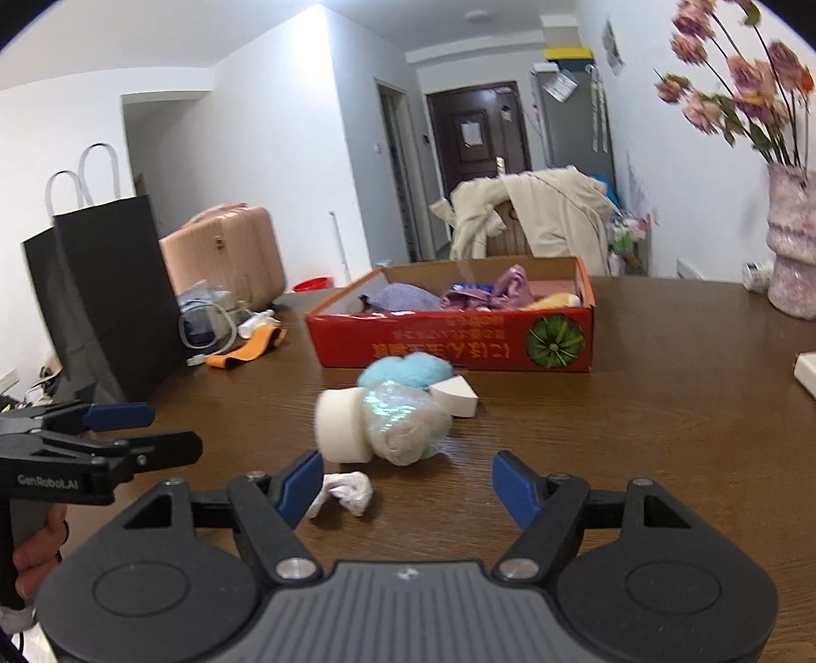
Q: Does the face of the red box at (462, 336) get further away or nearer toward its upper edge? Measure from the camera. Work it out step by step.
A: Normal (right, down, forward): (-0.35, 0.44, -0.83)
Result: Nearer.
